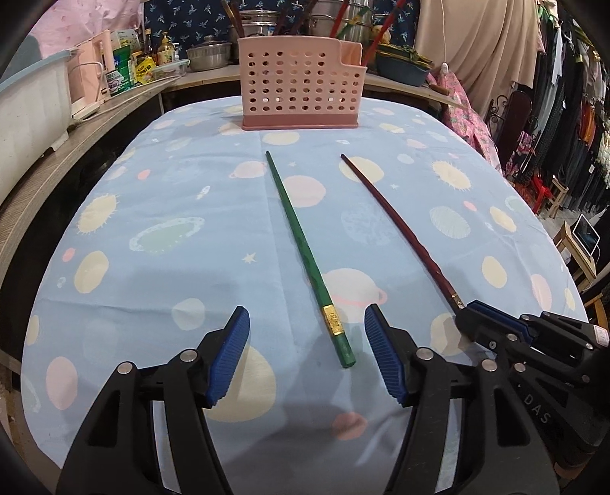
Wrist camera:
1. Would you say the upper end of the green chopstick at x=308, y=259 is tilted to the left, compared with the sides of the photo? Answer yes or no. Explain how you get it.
Ends: upper x=266, y=151; lower x=350, y=367
Result: yes
